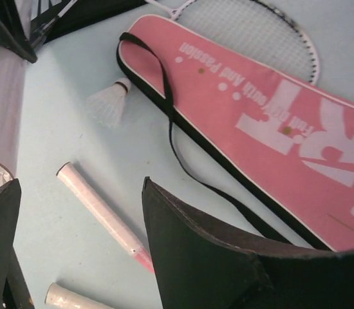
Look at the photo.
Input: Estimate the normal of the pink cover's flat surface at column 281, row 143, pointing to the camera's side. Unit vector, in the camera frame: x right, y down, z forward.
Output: [0.20, -0.13, -0.97]
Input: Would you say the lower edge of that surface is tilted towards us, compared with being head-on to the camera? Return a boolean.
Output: true
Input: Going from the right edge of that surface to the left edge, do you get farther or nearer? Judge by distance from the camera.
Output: nearer
